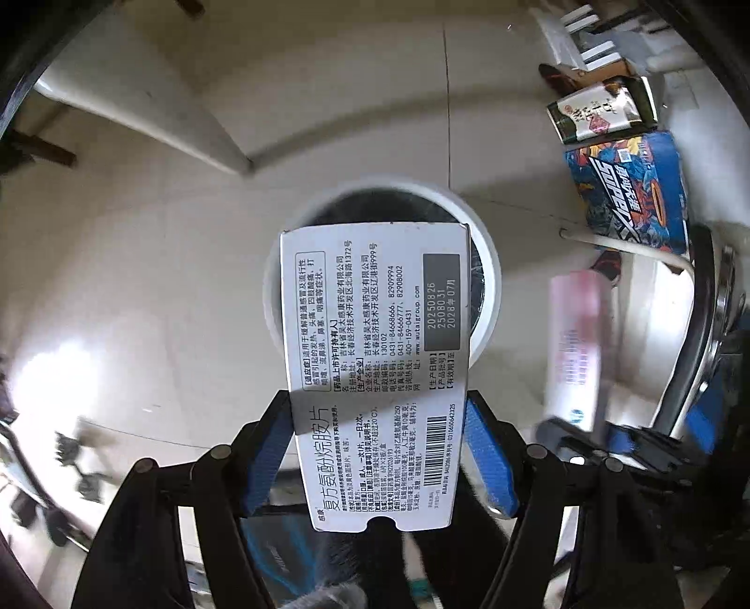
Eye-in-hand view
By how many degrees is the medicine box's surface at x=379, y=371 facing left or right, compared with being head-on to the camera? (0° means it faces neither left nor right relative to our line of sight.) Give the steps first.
Normal (right, down, forward): x=-0.01, y=0.06, z=-1.00
Result: 0°
